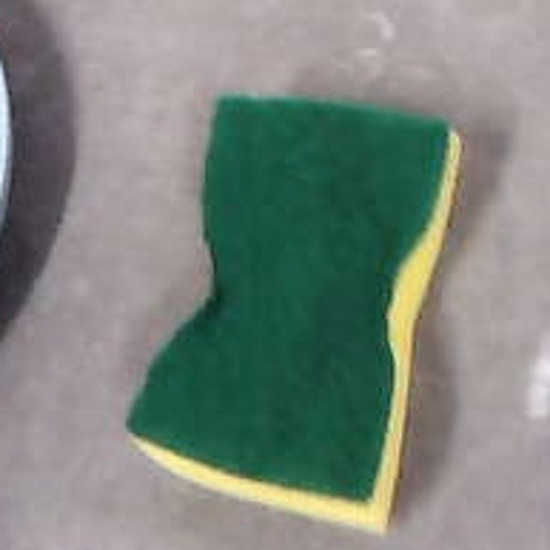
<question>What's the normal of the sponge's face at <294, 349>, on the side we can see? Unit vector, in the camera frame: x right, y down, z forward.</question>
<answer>[-0.29, -0.28, -0.92]</answer>
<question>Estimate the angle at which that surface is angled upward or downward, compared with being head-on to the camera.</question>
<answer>13° upward</answer>
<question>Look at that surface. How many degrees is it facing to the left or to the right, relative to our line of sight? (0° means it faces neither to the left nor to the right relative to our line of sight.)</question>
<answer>17° to the left</answer>
